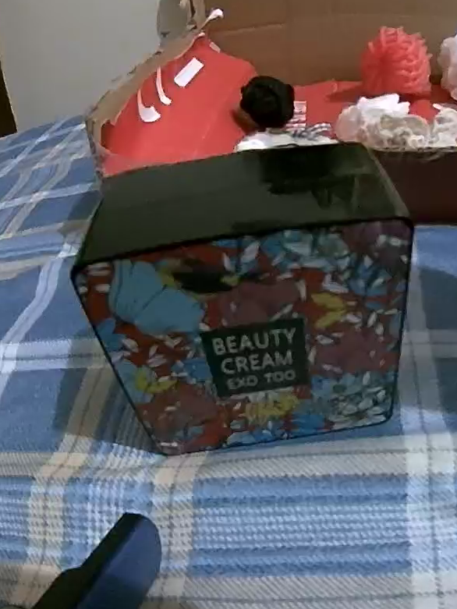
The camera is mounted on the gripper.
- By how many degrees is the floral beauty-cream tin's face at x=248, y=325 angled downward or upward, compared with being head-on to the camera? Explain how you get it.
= Normal (right, down, forward): [0.01, 0.61, -0.79]
Result: 40 deg down
